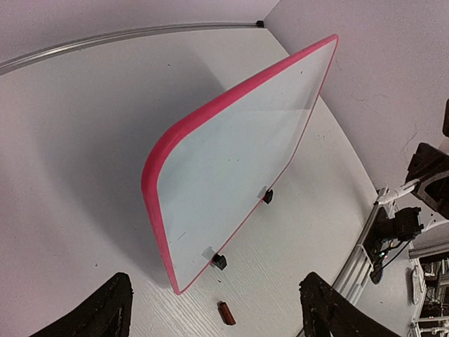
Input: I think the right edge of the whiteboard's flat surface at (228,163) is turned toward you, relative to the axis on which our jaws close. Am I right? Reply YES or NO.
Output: NO
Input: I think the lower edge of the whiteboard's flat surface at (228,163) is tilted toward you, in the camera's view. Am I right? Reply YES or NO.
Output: NO
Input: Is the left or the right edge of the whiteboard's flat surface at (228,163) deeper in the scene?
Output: Right
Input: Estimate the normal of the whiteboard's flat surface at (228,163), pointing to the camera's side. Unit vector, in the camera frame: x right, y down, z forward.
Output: (0.80, 0.51, -0.31)
